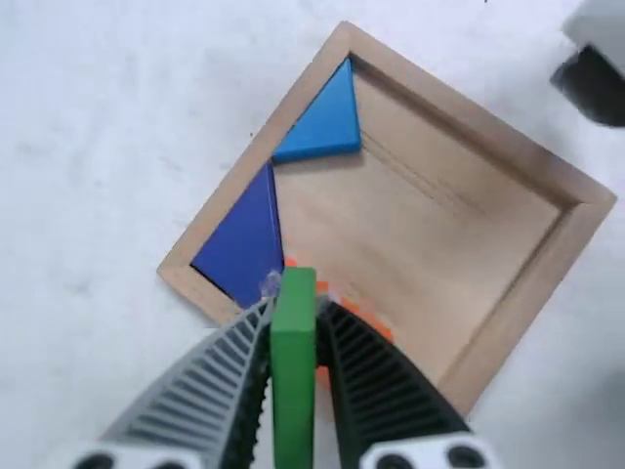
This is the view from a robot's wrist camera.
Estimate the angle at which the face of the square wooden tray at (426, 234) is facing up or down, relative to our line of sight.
9° up
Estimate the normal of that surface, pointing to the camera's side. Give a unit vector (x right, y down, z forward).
x=-0.12, y=-0.15, z=-0.98
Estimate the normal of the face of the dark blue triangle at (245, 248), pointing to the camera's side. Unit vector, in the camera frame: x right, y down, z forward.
x=-0.07, y=-0.12, z=-0.99
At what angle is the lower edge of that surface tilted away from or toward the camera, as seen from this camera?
5° toward
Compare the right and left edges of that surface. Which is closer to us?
Right
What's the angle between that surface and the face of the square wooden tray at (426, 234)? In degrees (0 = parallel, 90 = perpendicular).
3°
